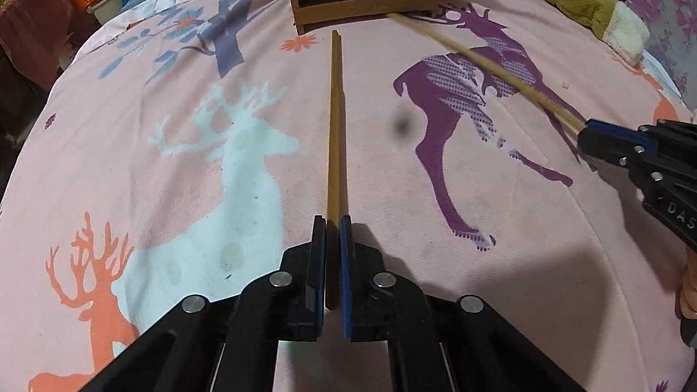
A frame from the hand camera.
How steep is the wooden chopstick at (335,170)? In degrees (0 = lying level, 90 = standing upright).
1 degree.

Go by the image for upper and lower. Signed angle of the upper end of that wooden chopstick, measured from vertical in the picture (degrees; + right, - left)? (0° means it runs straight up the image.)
1

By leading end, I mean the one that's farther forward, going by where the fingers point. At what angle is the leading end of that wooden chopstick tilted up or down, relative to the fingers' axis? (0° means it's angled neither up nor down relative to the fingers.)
Up by 39 degrees.

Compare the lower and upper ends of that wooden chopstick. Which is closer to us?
Lower.

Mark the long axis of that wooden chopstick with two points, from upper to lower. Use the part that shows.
(338,30) and (332,309)

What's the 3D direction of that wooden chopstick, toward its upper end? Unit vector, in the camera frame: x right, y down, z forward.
x=-0.01, y=-0.89, z=0.45

